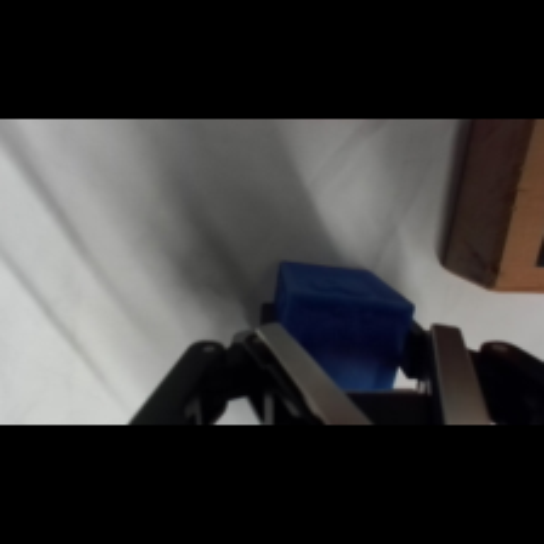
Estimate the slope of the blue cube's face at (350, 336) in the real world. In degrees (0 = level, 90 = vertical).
4°.

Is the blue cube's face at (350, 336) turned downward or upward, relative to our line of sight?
Downward.

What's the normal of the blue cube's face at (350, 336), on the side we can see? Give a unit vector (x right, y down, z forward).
x=0.02, y=0.19, z=-0.98

